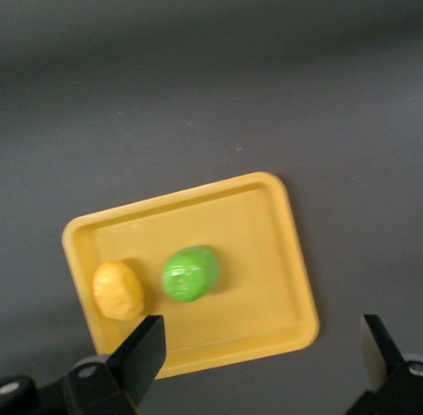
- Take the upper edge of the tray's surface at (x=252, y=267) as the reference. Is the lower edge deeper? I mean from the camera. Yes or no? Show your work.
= Normal (right, down, forward): (-0.23, 0.10, -0.97)
Result: yes
